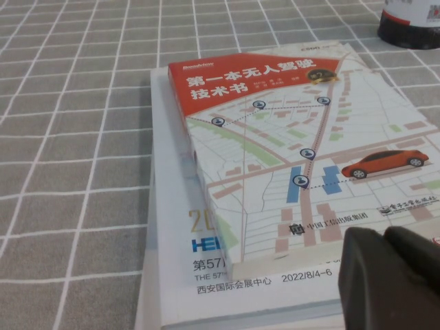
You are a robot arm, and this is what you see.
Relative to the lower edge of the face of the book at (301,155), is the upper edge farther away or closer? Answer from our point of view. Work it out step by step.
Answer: Normal (right, down, forward): (-0.07, -0.75, -0.66)
Result: Farther away.
